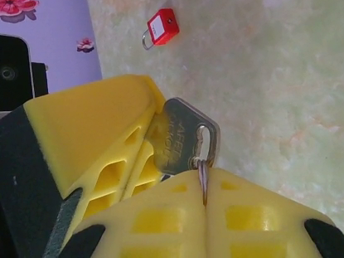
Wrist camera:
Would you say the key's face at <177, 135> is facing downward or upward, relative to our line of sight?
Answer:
Down.
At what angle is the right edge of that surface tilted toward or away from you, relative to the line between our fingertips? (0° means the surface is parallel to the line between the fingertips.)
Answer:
28 degrees toward.
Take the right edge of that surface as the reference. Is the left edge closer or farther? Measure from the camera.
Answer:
Farther.
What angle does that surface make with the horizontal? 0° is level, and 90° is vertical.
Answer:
23 degrees.
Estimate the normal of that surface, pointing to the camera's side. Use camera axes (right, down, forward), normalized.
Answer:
[-0.55, 0.19, -0.81]
